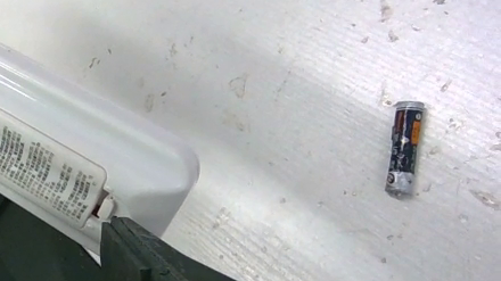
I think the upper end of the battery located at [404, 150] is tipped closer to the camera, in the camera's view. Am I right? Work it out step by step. Ends: upper [410, 101]; lower [398, 197]
Axis, lower to upper (right, down, forward): x=0.11, y=-0.98, z=0.16
Result: No.
